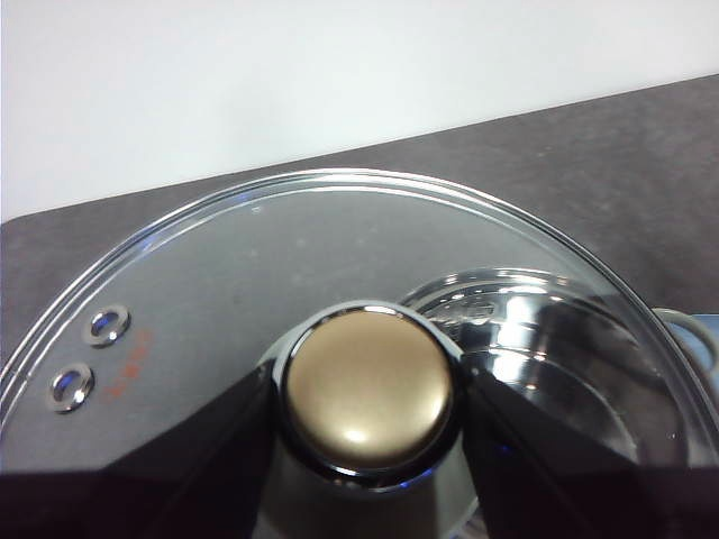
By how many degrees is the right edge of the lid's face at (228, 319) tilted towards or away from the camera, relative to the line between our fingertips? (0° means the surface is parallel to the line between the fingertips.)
0 degrees

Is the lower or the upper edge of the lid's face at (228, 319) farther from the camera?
upper

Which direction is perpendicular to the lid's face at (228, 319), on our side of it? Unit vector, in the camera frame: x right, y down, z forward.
x=-0.03, y=-0.56, z=-0.83

